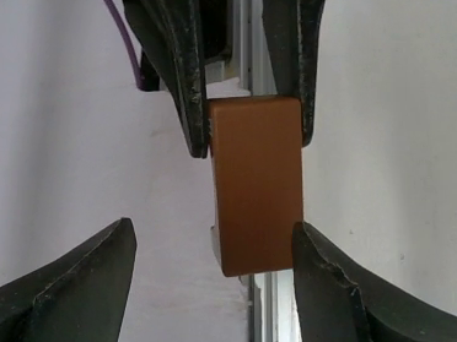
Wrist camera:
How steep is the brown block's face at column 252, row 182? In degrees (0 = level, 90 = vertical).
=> 48 degrees.
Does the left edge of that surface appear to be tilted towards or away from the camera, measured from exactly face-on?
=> Towards.
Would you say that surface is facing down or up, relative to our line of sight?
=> Down.
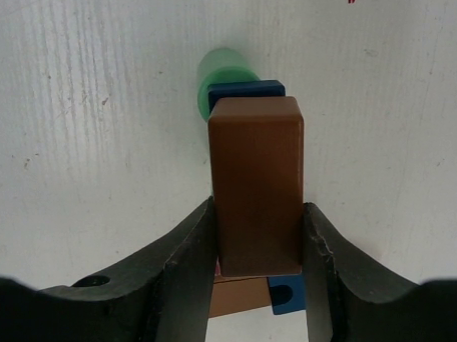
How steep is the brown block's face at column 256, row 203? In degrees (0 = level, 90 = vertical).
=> 5 degrees.
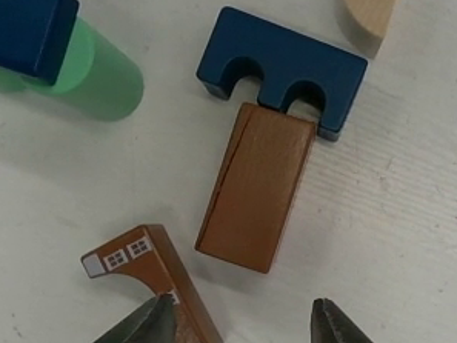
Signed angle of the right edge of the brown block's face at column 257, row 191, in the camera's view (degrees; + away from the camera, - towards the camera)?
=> -5
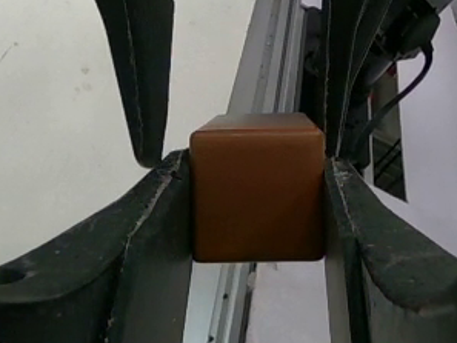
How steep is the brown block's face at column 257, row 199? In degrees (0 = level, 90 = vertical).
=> 63 degrees.
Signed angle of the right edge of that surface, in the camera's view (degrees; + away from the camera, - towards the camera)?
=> -4
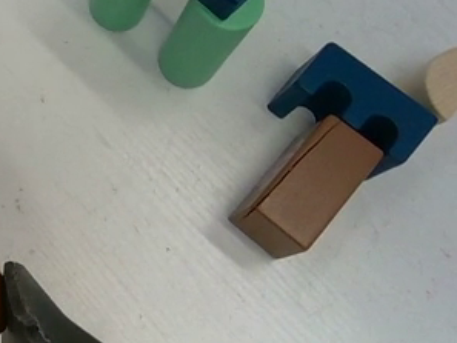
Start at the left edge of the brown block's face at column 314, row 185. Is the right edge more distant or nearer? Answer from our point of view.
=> More distant.
